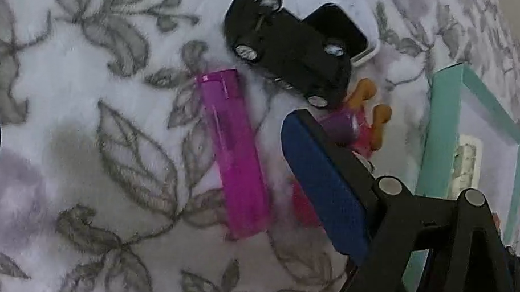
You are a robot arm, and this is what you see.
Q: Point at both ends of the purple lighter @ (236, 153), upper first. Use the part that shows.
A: (214, 71) and (254, 235)
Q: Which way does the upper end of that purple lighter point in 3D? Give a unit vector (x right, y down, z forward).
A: (-0.26, -0.96, -0.14)
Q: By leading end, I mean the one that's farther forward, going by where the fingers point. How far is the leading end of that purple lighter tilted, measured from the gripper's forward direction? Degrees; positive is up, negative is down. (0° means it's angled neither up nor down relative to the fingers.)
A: 56
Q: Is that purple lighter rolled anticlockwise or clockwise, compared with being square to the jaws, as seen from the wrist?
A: anticlockwise
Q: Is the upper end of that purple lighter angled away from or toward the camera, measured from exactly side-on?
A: toward
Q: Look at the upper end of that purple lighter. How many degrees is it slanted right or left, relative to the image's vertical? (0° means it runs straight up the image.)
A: 14 deg left
